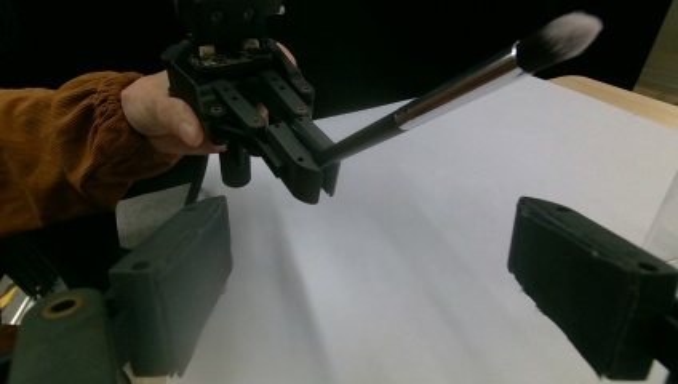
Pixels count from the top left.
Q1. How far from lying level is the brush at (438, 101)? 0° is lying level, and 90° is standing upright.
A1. 33°.

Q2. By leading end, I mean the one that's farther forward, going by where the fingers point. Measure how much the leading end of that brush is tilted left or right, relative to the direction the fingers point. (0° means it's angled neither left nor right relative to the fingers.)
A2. Left by 31°.

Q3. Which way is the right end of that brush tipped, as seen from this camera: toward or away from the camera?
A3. Toward the camera.

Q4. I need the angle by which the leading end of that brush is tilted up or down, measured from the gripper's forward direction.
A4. Down by 27°.

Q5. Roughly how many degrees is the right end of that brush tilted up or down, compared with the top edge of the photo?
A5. Up by 27°.

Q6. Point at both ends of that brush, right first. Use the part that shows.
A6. (600, 20) and (316, 162)

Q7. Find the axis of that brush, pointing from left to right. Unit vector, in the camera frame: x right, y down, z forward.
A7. (0.47, -0.14, -0.87)

